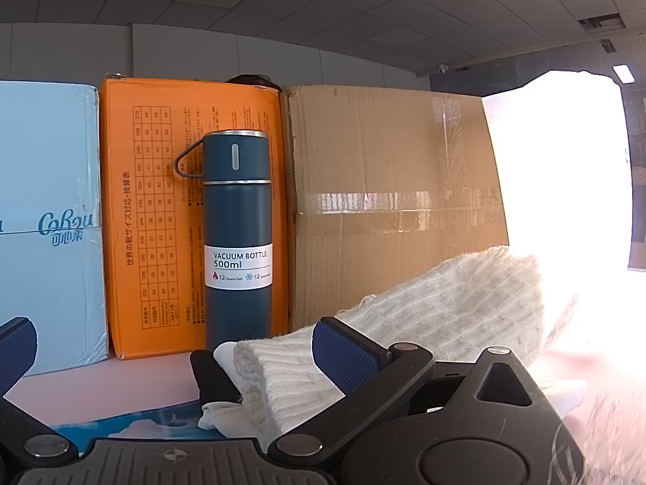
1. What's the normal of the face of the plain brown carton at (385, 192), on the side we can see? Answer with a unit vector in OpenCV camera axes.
[0.32, 0.08, -0.94]
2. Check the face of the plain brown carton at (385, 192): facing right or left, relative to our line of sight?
right
